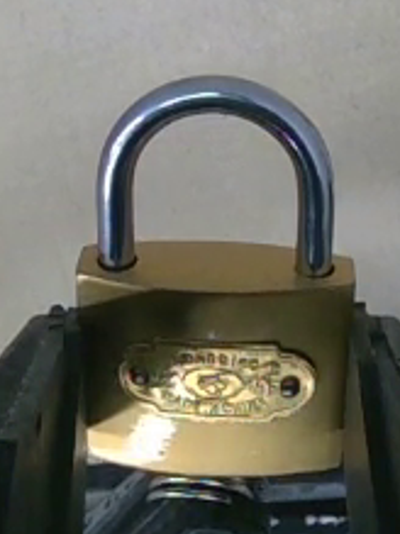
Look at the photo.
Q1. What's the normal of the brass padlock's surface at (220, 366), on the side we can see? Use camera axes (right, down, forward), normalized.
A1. x=-0.05, y=0.40, z=-0.92

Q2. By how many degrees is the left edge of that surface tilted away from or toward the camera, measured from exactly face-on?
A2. 2 degrees away from the camera

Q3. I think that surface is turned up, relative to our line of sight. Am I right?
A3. no

